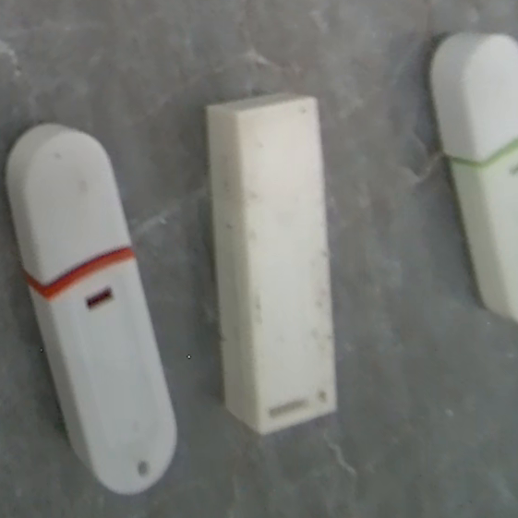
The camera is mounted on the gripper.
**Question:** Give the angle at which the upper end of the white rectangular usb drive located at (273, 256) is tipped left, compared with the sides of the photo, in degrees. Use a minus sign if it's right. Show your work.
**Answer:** Ends: upper (263, 94); lower (284, 440)
Result: 4

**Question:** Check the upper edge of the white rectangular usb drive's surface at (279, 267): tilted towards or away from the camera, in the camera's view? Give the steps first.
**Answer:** Normal (right, down, forward): (0.70, 0.29, -0.66)
Result: Towards

